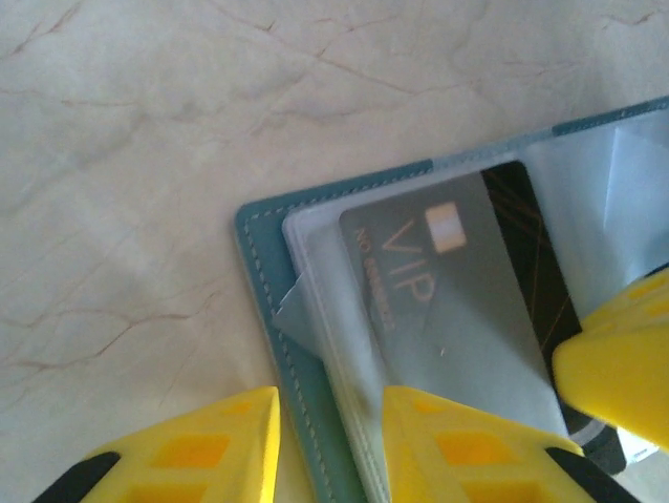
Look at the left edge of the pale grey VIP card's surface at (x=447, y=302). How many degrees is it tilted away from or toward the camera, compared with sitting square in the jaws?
14 deg toward
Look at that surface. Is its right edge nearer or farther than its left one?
farther
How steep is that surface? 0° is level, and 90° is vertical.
6 deg
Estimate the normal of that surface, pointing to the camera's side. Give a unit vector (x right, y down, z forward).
(0.25, -0.13, -0.96)
